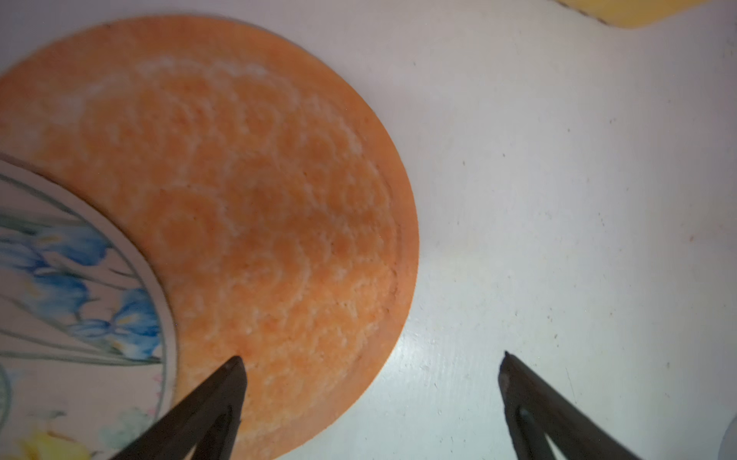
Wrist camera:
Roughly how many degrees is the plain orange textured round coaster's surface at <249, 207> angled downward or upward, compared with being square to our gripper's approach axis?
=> upward by 21°
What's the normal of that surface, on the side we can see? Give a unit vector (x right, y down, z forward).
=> x=0.32, y=0.10, z=-0.94
